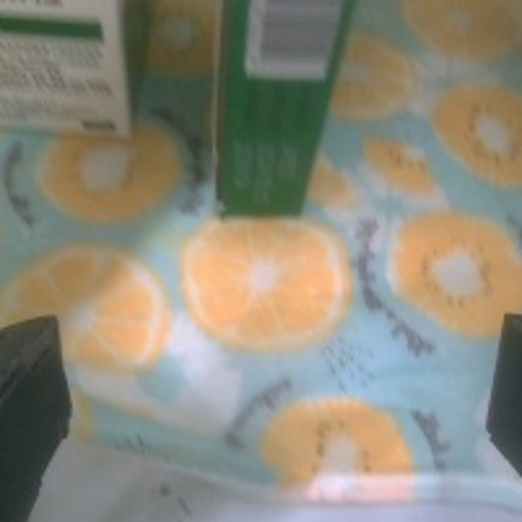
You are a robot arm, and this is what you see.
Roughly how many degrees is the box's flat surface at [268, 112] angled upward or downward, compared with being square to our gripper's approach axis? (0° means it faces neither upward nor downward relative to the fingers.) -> 41° down
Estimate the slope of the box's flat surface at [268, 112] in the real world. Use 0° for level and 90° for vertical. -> 83°
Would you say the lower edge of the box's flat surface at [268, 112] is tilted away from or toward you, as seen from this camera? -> Away
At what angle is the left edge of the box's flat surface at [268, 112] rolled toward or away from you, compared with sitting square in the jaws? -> 1° away
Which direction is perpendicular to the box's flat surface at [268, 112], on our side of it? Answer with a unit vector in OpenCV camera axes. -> x=0.03, y=0.80, z=-0.59
